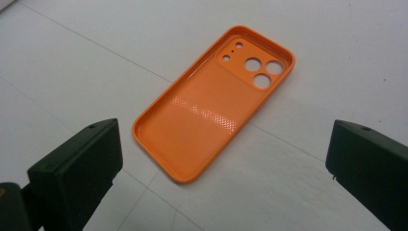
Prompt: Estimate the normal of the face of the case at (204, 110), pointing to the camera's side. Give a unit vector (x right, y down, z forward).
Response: x=-0.10, y=-0.36, z=-0.93

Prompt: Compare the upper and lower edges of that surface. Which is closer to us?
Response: Lower

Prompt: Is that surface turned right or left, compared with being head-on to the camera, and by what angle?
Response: Left by 6 degrees

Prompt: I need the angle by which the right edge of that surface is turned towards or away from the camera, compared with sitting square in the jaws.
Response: Towards by 6 degrees

